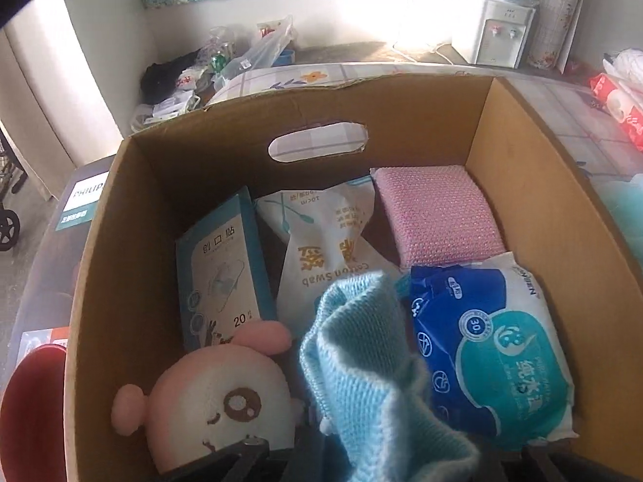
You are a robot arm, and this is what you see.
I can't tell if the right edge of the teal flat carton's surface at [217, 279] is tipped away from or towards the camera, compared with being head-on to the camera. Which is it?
Towards
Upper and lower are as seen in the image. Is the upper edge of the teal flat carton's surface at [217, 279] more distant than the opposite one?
Yep
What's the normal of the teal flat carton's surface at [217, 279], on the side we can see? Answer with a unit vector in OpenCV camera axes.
x=-0.40, y=-0.47, z=-0.79
